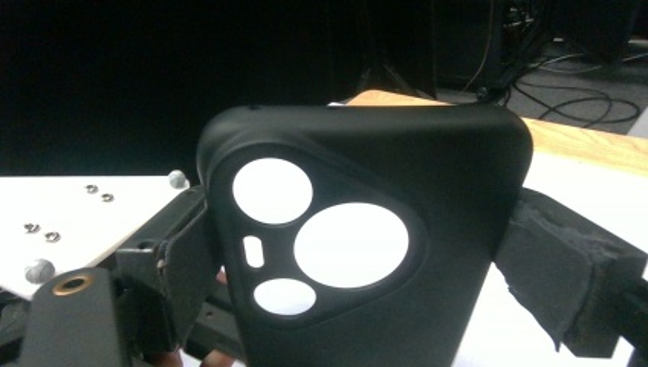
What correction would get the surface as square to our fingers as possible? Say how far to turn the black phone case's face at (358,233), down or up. turn it 7° up
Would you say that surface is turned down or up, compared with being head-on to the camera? down
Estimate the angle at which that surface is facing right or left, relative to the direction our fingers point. 4° right
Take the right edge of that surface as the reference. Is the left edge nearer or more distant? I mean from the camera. nearer
